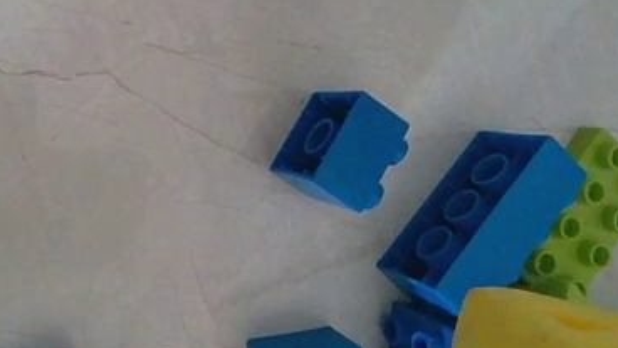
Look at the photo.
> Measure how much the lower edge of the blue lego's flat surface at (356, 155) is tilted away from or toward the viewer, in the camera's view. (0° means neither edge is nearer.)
5° away.
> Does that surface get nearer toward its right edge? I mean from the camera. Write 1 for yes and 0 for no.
0
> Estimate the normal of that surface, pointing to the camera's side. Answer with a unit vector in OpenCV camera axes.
[0.42, 0.10, -0.90]
